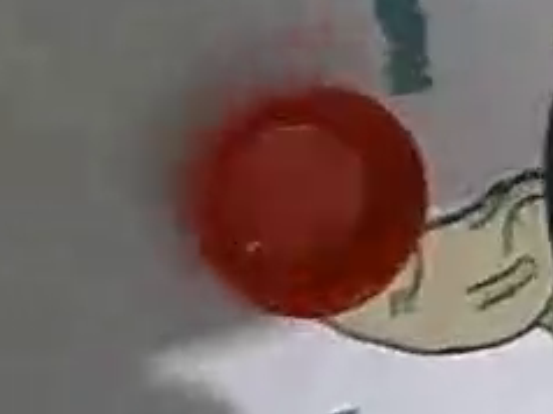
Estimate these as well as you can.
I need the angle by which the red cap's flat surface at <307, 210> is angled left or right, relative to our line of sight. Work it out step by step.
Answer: Normal (right, down, forward): (0.20, 0.11, -0.97)
Result: 13° right
